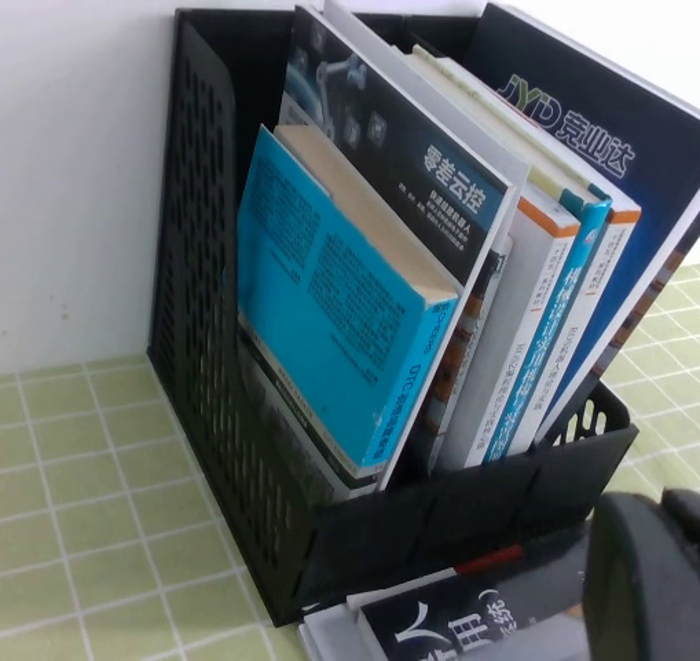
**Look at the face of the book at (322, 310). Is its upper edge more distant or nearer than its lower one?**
Nearer

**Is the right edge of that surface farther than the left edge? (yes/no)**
No

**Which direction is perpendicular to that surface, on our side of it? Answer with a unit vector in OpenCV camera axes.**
x=-0.83, y=0.10, z=-0.56

